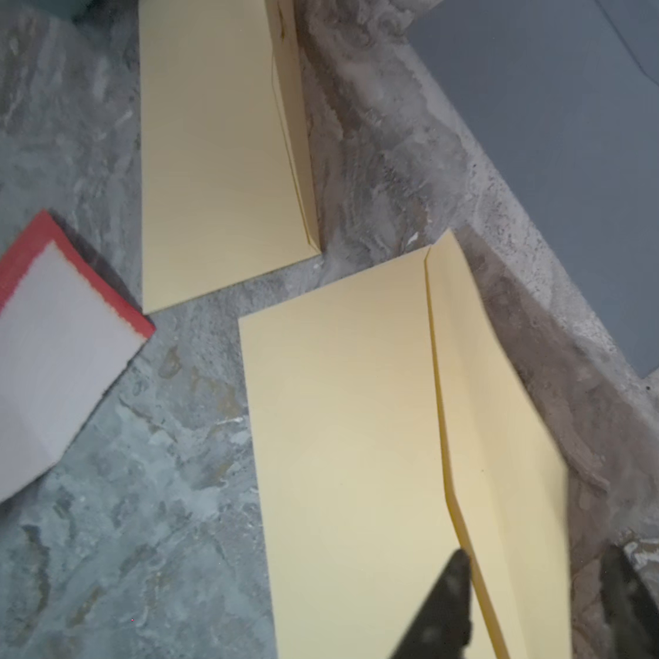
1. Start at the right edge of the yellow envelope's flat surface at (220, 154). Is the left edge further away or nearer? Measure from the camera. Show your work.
Normal (right, down, forward): (-0.59, -0.22, -0.77)
Result: Further away
